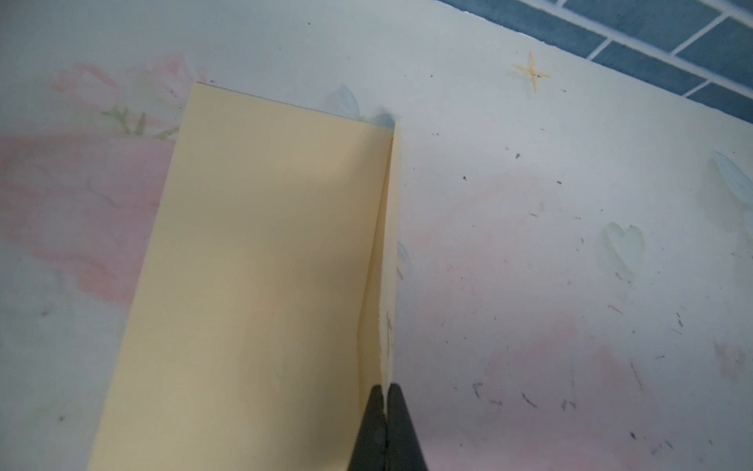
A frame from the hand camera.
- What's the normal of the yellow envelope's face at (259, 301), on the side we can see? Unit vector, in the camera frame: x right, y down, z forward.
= x=0.22, y=-0.29, z=-0.93
